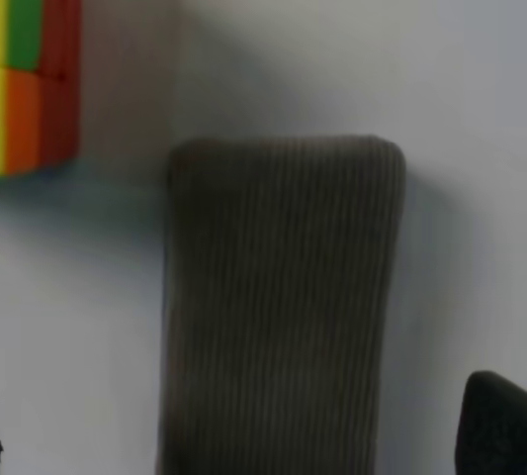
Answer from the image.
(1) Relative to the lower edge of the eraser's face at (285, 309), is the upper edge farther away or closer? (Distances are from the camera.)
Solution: Closer.
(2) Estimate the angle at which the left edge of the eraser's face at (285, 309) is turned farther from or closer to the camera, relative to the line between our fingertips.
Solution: Farther by 1°.
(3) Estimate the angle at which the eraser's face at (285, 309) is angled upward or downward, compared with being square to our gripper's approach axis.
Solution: Up by 10°.
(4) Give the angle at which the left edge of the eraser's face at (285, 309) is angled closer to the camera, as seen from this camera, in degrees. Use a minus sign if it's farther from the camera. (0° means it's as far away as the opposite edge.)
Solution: 8
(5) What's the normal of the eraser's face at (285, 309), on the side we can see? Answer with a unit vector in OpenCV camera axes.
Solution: [0.09, 0.22, -0.97]
